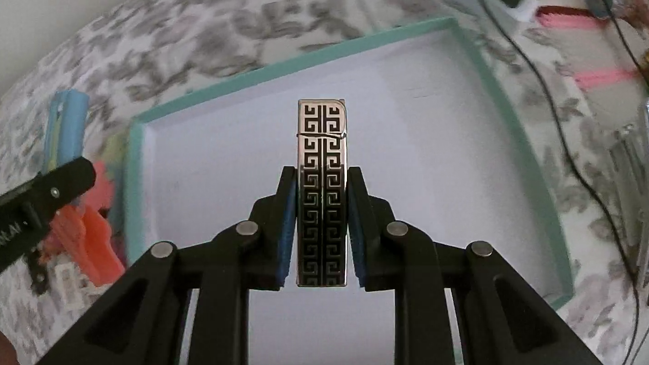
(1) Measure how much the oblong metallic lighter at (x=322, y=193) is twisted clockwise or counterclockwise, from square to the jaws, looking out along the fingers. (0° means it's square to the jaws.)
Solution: clockwise by 2 degrees
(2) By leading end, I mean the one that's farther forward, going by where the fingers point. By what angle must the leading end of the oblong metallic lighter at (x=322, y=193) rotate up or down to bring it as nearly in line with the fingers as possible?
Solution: turn it down by 60 degrees
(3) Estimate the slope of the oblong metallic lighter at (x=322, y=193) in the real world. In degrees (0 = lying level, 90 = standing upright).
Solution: 14 degrees
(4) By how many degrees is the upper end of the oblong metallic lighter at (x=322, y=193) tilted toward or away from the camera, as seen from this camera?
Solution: toward the camera by 4 degrees
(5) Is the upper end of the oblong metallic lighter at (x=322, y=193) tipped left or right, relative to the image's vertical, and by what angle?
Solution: right by 2 degrees
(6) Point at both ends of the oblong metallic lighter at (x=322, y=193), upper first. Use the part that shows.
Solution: (x=325, y=99) and (x=319, y=286)
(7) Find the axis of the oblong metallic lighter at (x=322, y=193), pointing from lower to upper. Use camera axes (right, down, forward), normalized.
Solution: (0.03, -1.00, -0.03)
